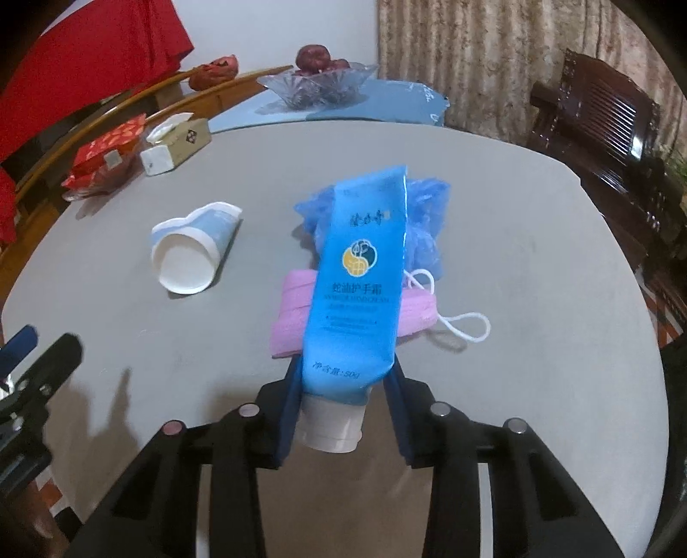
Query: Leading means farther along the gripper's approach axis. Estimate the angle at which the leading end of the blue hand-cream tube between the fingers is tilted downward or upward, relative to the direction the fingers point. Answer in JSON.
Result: {"direction": "up", "degrees": 62}
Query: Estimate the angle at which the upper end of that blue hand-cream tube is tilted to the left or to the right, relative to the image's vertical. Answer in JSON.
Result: {"direction": "right", "degrees": 10}
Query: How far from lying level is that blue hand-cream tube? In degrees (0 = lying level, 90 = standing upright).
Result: 22°
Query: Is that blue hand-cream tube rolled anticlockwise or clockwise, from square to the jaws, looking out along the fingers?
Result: clockwise
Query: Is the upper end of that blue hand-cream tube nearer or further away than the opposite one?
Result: further away
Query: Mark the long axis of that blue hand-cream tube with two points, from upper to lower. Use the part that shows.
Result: (377, 161) and (327, 451)
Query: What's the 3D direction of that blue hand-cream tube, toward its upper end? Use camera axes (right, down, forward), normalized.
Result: [0.17, -0.95, 0.26]
